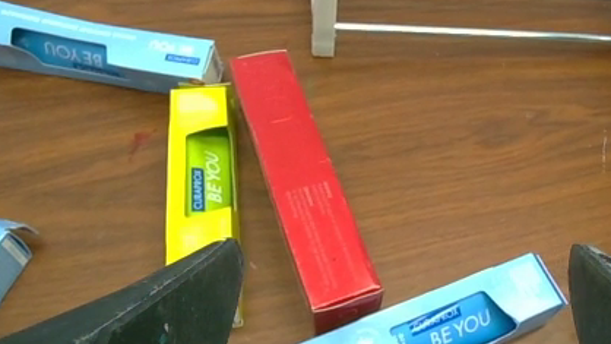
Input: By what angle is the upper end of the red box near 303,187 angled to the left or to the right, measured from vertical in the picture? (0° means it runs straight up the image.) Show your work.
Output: Ends: upper 255,52; lower 351,320
Result: To the left by 20°
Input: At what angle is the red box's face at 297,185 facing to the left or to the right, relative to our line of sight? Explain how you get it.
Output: Normal (right, down, forward): x=-0.05, y=-0.54, z=-0.84
Result: To the left by 4°
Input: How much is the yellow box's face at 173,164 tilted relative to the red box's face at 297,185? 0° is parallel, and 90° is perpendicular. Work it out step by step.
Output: Normal (right, down, forward): x=-0.02, y=-0.55, z=-0.83
Other normal: x=-0.05, y=-0.54, z=-0.84
Result: 2°
